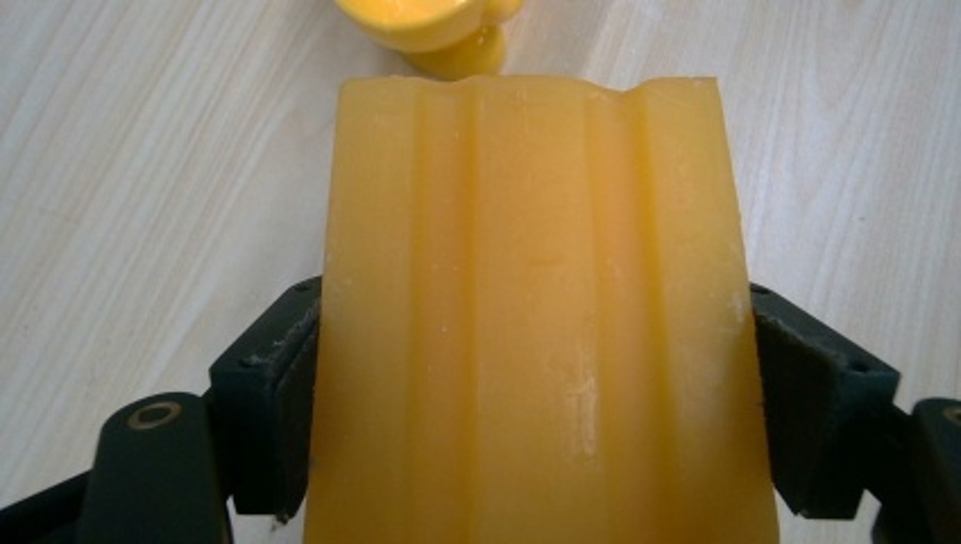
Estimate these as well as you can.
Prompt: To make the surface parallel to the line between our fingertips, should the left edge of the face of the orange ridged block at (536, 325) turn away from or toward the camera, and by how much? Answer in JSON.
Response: {"turn": "toward", "degrees": 1}

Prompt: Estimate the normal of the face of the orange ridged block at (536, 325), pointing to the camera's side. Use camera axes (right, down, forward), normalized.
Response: (-0.02, -0.20, -0.98)

